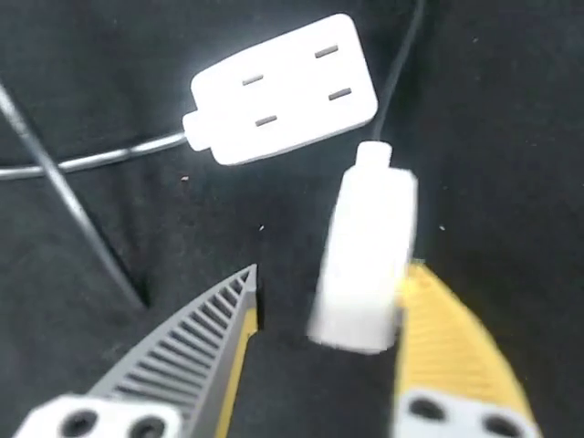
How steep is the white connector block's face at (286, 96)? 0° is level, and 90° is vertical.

3 deg.

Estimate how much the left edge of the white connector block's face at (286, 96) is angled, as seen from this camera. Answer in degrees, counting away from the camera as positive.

5

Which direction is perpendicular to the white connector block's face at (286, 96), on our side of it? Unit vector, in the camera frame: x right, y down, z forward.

x=-0.07, y=0.14, z=-0.99

